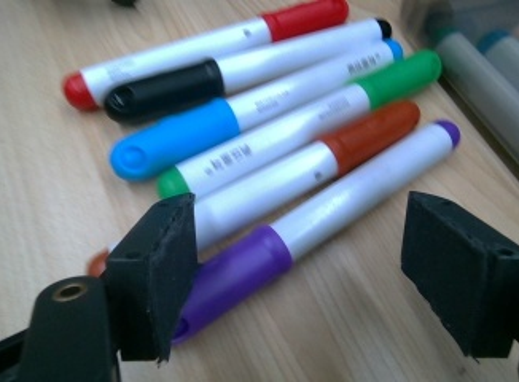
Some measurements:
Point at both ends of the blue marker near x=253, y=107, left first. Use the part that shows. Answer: x=113, y=169 and x=400, y=44
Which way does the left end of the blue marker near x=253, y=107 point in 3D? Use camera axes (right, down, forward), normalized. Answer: [-0.85, 0.45, -0.28]
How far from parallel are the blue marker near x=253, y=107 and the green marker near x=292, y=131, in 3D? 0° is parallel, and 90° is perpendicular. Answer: 0°
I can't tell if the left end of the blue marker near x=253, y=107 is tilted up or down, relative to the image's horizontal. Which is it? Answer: down
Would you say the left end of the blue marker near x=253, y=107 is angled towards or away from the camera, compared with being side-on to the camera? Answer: towards
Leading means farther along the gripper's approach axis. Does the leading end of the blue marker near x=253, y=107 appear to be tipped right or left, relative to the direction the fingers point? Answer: right
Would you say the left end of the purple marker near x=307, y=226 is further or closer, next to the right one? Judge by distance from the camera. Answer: closer
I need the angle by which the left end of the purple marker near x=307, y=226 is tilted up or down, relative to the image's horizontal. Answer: down by 35°
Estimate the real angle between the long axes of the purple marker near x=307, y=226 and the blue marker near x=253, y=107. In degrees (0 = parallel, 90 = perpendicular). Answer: 4°
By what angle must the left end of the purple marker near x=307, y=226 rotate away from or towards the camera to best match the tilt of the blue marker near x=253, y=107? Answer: turn it away from the camera by 2°
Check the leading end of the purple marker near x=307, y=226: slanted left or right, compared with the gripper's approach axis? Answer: right
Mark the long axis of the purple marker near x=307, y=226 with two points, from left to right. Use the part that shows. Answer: x=163, y=325 and x=454, y=124
